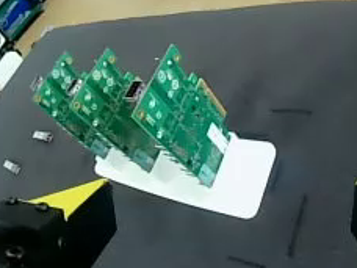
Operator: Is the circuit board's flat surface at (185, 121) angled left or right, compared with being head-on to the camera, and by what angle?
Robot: 52° right
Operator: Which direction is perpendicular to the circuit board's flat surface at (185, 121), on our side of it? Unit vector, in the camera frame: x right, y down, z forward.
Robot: [0.77, 0.14, -0.62]
